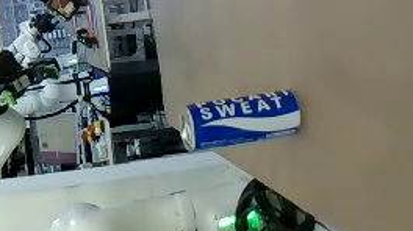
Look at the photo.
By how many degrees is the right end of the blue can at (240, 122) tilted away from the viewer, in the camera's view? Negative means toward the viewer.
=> 13
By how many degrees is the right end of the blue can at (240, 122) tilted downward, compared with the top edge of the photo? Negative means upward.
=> -12
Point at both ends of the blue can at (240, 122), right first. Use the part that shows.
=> (299, 109) and (181, 134)
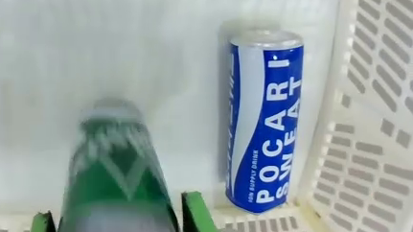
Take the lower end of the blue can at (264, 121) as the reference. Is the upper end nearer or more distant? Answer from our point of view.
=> Nearer
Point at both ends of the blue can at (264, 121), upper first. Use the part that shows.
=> (265, 30) and (255, 212)
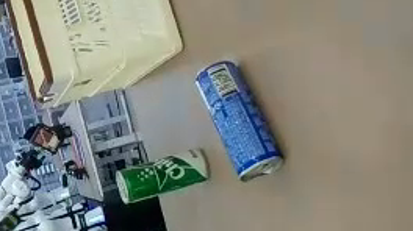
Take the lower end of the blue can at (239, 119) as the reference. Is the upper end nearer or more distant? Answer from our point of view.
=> More distant
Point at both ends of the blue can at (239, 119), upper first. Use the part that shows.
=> (212, 64) and (264, 175)
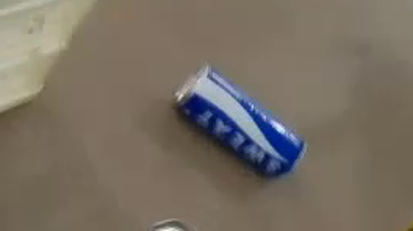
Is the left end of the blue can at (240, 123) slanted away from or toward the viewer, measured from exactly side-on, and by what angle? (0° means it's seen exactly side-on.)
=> Toward by 21 deg
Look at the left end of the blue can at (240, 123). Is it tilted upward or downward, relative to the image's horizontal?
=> Up
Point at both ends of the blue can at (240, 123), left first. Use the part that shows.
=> (186, 79) and (295, 165)
